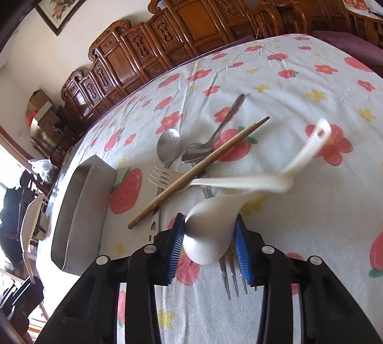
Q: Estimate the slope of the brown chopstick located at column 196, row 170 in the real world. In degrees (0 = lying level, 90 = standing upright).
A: 0 degrees.
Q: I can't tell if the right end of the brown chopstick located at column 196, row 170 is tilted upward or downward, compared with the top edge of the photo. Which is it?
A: Up.
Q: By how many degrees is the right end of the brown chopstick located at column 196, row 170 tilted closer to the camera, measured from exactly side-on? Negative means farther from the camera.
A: 6
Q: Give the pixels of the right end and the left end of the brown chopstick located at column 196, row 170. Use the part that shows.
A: column 268, row 115 and column 127, row 226
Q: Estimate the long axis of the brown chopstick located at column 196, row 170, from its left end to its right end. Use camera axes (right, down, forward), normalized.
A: [0.78, -0.61, -0.10]
